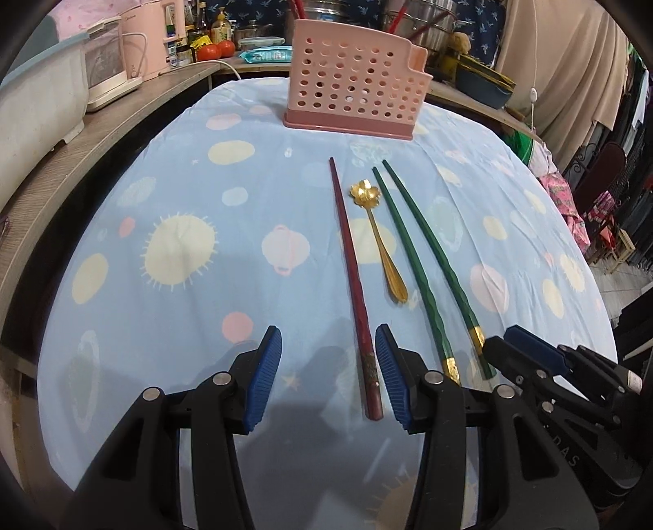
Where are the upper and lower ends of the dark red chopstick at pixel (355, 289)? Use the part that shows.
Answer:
(331, 157) and (375, 421)
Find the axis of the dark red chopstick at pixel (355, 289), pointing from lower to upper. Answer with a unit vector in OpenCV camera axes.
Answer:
(-0.09, -0.83, 0.55)
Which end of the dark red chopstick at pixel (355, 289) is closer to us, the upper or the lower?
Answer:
The lower end
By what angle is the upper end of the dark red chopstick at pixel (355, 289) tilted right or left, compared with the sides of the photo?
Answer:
9° left
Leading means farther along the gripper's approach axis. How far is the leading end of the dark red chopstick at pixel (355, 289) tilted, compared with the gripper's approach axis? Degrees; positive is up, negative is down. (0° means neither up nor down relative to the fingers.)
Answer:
41
